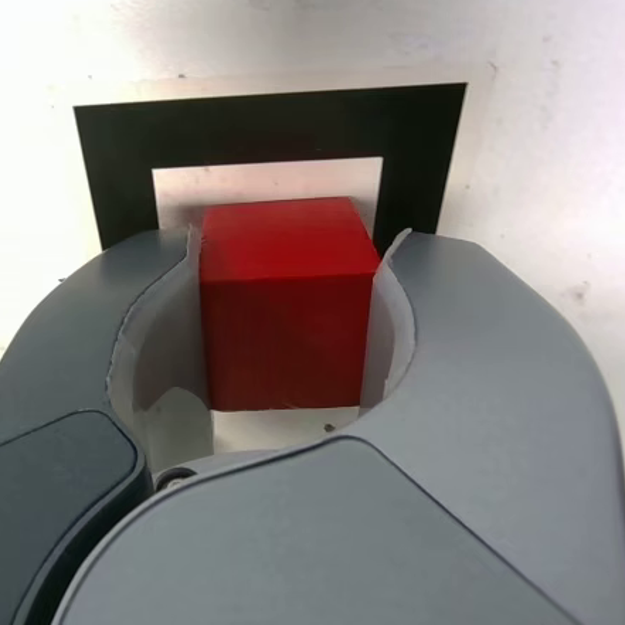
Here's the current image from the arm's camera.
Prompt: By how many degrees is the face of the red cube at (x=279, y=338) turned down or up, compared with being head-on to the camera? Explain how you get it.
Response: Normal (right, down, forward): (0.11, 0.49, -0.86)
Result: 32 degrees down

